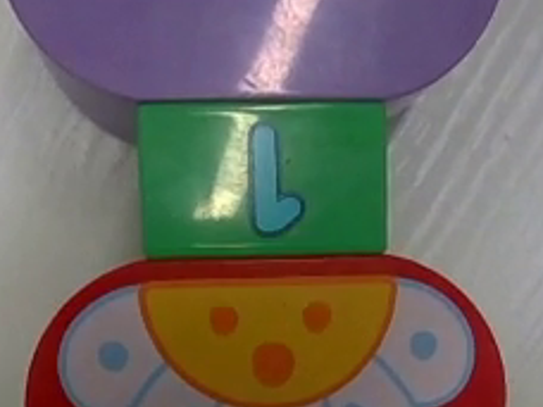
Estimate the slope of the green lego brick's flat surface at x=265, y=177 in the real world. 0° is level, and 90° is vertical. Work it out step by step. Normal (right, down, forward): x=0.08, y=-0.10, z=-0.99
Up: x=0.08, y=0.00, z=-1.00
Result: 6°
